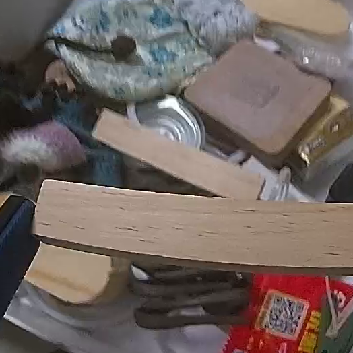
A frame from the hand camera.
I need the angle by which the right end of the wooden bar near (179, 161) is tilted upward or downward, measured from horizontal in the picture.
23° down
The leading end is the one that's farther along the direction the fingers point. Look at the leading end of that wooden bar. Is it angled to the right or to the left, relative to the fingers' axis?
left
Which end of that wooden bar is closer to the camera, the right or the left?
right
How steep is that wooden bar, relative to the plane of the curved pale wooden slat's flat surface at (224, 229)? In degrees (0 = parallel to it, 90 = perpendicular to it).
2°
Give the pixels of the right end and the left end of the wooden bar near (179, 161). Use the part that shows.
(263, 195) and (96, 124)
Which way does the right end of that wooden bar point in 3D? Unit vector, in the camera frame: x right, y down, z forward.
x=0.88, y=0.39, z=-0.29
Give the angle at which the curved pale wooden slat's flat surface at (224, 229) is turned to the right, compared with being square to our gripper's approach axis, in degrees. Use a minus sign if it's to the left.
-5
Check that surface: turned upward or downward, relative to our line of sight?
up
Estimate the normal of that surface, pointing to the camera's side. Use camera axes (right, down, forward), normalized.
x=-0.13, y=-0.29, z=-0.95
